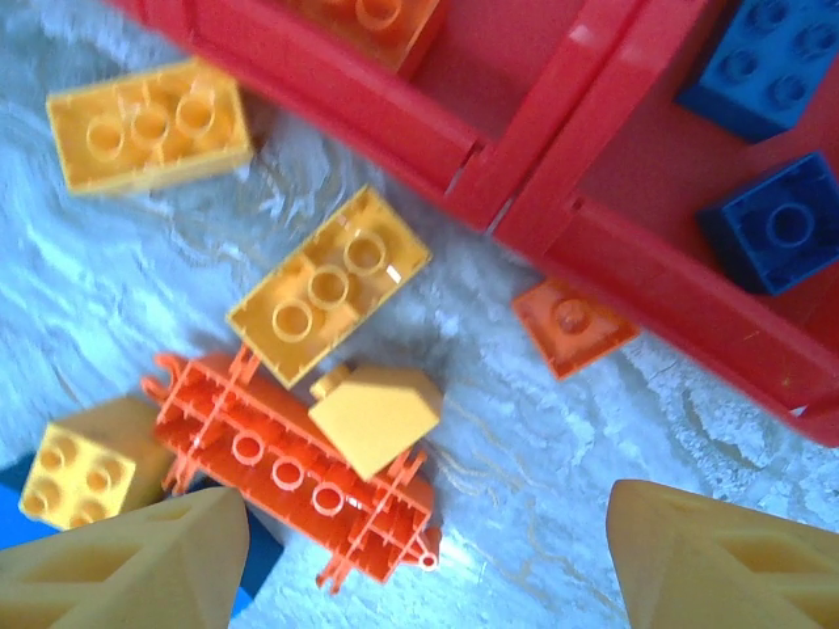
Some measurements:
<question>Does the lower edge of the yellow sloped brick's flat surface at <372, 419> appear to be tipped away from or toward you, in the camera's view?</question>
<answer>away from me</answer>
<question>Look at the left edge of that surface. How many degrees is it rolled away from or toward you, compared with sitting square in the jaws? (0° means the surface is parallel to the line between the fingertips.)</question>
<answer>4 deg away from me</answer>
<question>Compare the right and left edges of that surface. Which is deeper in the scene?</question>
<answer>the left edge</answer>
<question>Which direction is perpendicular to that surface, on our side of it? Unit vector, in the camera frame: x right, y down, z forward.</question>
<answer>x=-0.08, y=0.07, z=-0.99</answer>
